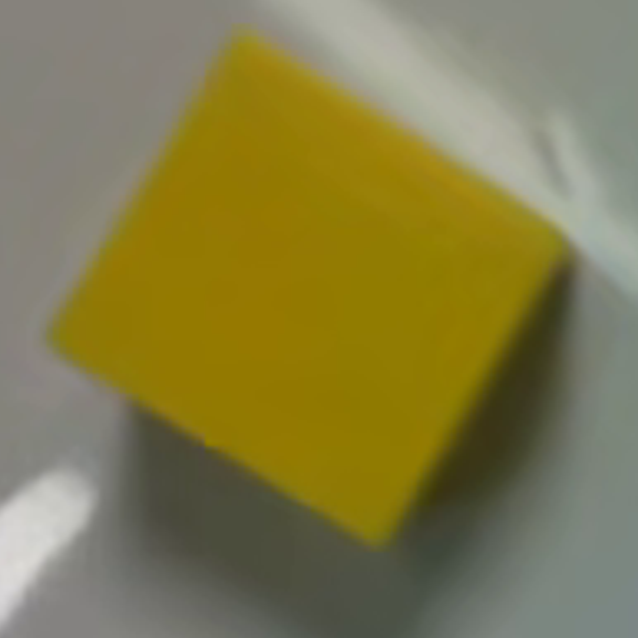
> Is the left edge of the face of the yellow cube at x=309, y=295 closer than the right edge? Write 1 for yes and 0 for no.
0
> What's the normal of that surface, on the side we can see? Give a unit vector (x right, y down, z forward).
[-0.23, -0.05, -0.97]
